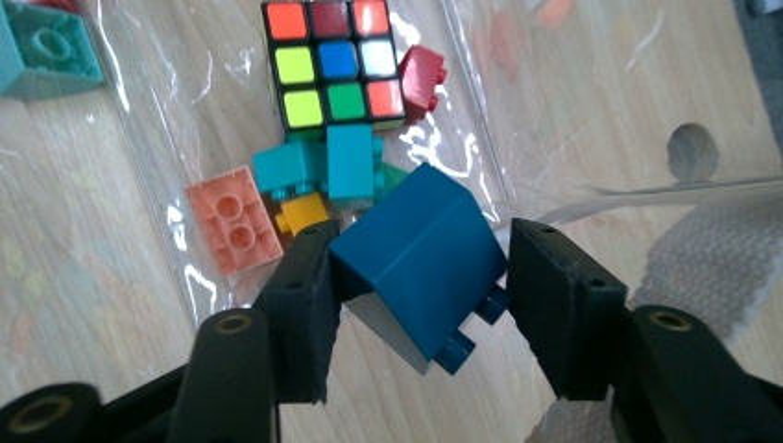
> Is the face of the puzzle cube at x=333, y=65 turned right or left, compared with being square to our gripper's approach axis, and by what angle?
16° right
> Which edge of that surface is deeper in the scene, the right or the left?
the right edge
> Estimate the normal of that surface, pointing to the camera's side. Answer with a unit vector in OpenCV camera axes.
(0.27, -0.01, -0.96)
